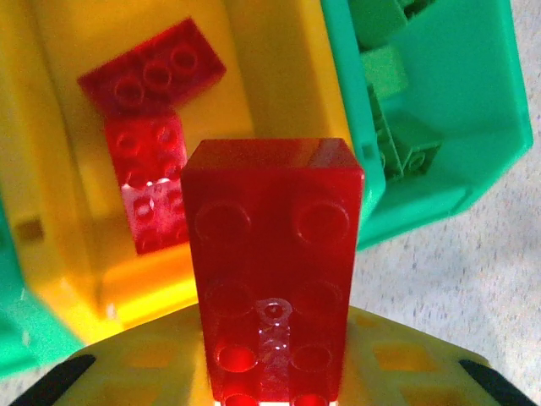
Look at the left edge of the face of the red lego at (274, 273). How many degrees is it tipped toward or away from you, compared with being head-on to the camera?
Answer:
1° toward
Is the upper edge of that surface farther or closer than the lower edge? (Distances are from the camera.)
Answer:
closer
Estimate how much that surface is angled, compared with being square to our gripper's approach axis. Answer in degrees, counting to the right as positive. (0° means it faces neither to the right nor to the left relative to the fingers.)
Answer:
2
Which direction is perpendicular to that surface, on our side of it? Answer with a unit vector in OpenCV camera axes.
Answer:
x=0.01, y=0.39, z=-0.92
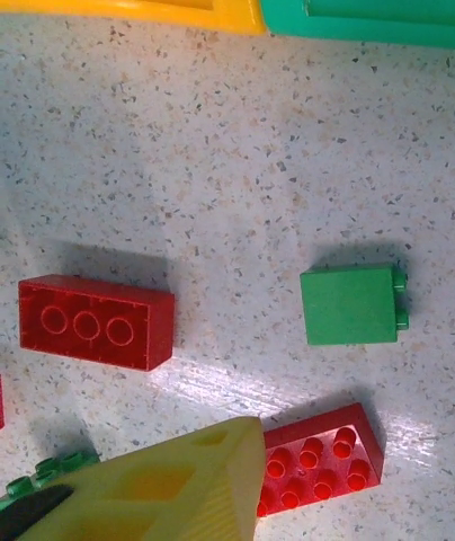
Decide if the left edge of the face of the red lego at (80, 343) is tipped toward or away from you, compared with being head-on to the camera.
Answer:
away
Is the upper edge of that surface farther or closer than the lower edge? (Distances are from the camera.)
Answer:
closer
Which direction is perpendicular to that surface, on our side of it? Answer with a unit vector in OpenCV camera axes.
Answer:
x=-0.40, y=0.11, z=-0.91
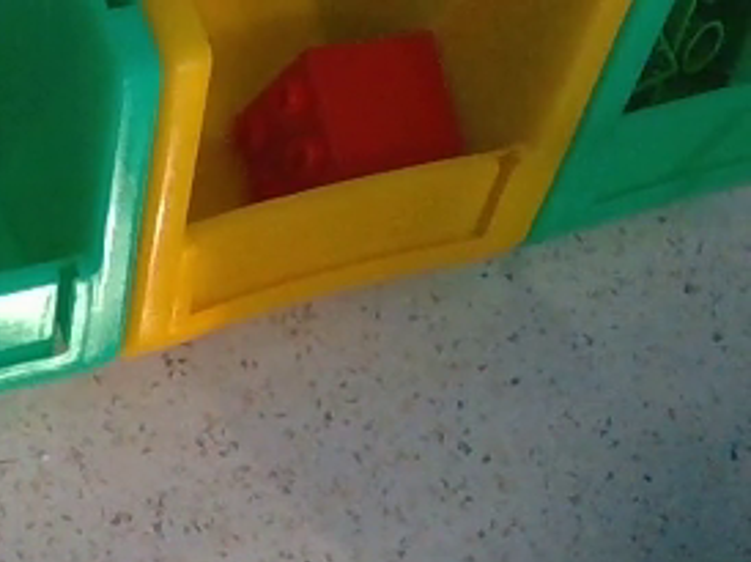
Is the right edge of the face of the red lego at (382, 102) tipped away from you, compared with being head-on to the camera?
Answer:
yes
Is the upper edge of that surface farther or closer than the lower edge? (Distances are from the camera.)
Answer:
farther
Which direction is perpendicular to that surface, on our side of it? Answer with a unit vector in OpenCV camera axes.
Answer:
x=0.58, y=-0.35, z=-0.73
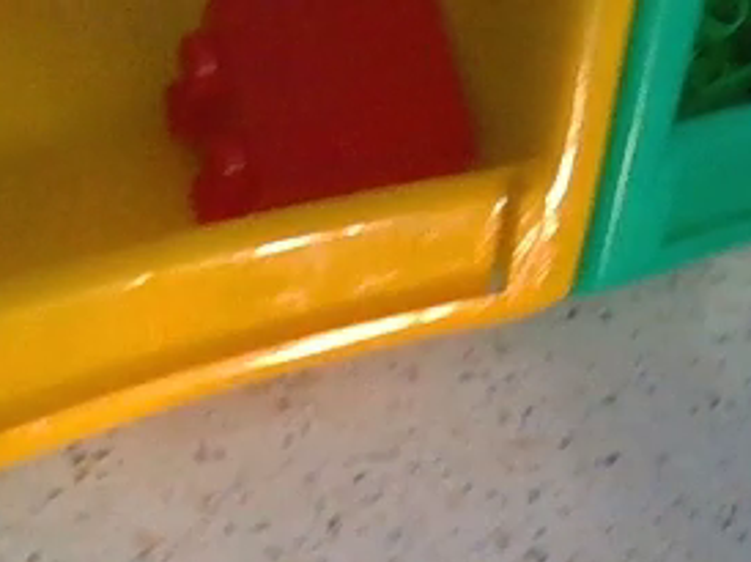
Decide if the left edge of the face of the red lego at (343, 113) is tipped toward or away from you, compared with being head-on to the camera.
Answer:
toward
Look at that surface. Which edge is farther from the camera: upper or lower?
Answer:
upper
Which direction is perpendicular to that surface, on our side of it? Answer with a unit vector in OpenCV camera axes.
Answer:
x=0.31, y=-0.29, z=-0.91
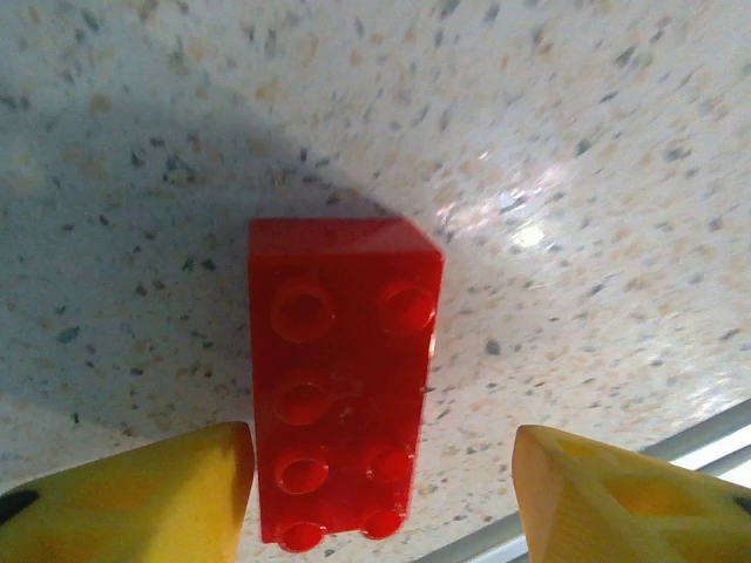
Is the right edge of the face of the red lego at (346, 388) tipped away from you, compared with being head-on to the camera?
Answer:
yes
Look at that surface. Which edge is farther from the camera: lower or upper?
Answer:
lower
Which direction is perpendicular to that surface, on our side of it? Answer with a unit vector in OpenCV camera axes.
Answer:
x=0.23, y=0.39, z=-0.89
